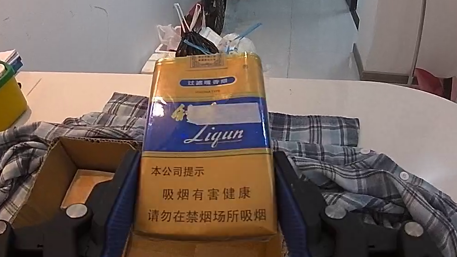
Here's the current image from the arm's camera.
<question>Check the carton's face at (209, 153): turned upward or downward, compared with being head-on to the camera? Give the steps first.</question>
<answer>Normal (right, down, forward): (-0.02, -0.49, -0.87)
Result: upward</answer>
